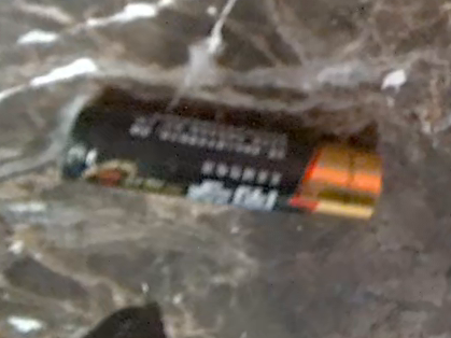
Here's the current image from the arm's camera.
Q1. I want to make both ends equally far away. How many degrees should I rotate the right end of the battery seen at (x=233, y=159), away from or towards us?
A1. Turn it away from us by 5°.

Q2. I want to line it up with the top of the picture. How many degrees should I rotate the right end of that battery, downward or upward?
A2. Turn it upward by 11°.

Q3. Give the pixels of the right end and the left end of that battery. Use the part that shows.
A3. (x=380, y=187) and (x=69, y=127)

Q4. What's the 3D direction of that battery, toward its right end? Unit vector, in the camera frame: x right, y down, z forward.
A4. (0.97, 0.22, -0.09)

